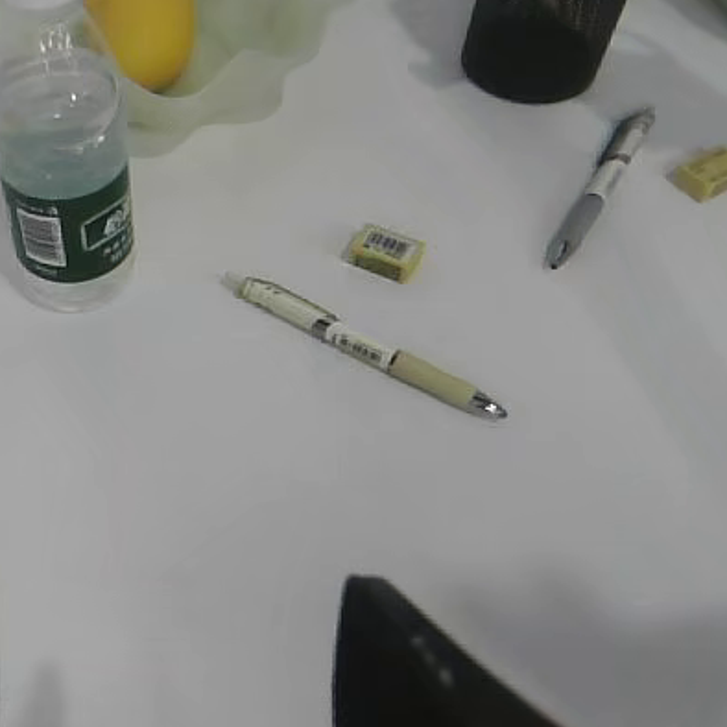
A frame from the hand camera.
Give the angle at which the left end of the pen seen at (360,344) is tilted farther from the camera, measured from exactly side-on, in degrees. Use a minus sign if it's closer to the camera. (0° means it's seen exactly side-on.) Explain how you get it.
Ends: left (225,273); right (504,419)
Axis, right to left (right, down, forward): [-0.85, -0.47, 0.22]
Result: 14

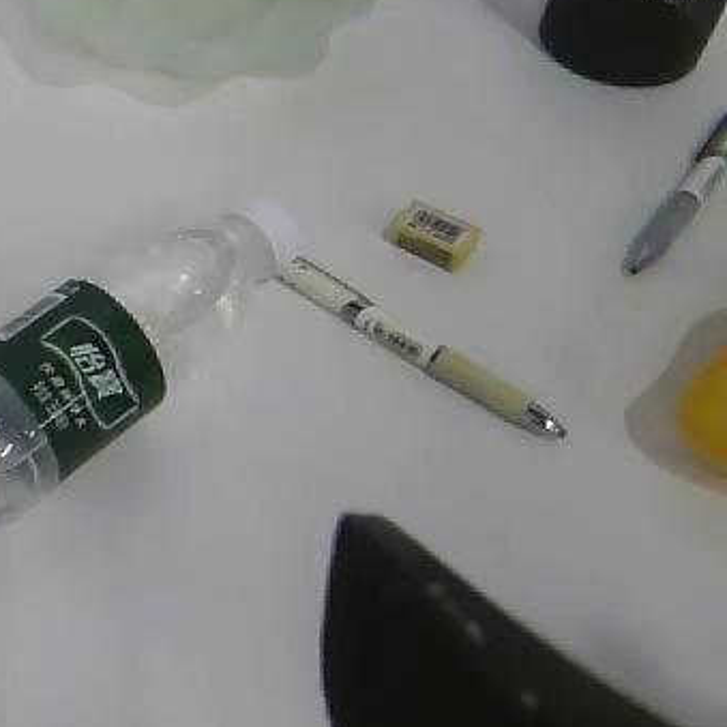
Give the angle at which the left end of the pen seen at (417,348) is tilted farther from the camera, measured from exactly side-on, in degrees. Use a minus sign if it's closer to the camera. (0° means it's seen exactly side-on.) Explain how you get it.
Ends: left (285,267); right (564,437)
Axis, right to left (right, down, forward): [-0.81, -0.54, 0.24]
Result: 12

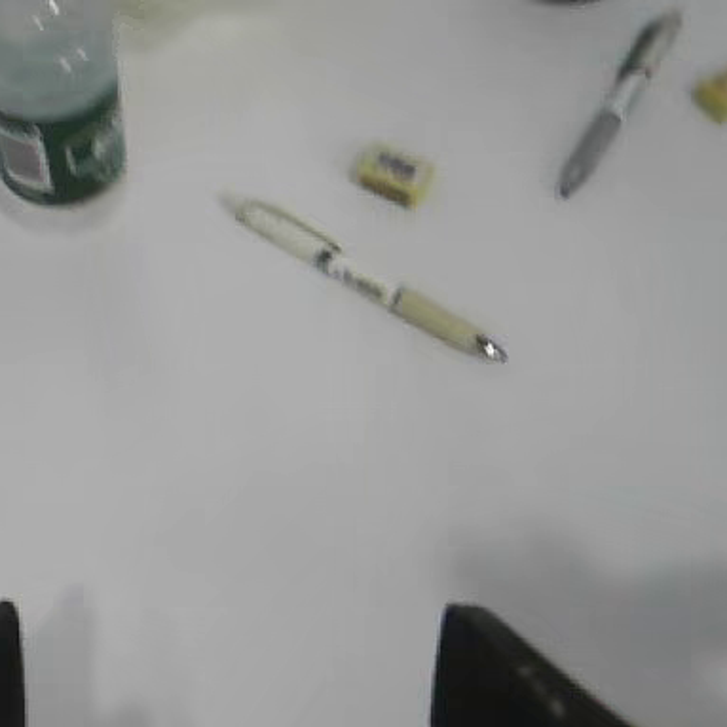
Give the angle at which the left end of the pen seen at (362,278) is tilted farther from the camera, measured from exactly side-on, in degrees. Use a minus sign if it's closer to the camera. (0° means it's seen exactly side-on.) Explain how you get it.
Ends: left (224,195); right (503,362)
Axis, right to left (right, down, forward): [-0.83, -0.53, 0.17]
Result: 13

